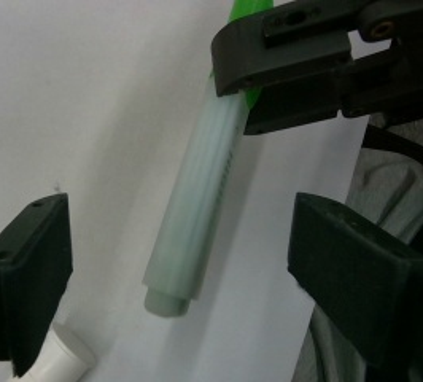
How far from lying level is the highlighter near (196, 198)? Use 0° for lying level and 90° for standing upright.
5 deg
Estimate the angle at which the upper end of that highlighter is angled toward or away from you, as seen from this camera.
14 deg away
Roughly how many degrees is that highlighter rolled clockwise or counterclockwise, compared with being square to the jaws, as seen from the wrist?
20 deg CW
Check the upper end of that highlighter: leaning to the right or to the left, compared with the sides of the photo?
right
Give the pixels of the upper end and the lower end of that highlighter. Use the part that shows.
(230, 80) and (161, 316)
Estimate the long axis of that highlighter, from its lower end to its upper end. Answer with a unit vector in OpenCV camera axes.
[0.26, -0.93, 0.25]
